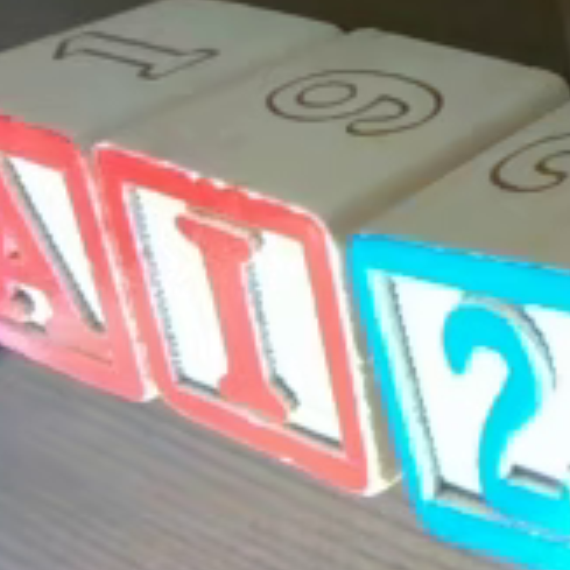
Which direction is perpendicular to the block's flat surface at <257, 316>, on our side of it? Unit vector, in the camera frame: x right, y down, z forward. (-0.76, 0.43, -0.49)
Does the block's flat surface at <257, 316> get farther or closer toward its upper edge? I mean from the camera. closer
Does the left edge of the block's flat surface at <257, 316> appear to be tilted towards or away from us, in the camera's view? away
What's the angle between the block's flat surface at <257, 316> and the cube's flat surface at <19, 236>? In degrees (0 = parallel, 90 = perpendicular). 0 degrees
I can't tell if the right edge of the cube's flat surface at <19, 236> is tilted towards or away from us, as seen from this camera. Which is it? towards
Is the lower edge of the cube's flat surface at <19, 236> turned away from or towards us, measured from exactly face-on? away
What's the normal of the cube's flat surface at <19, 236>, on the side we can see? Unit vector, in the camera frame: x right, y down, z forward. (-0.76, 0.43, -0.49)
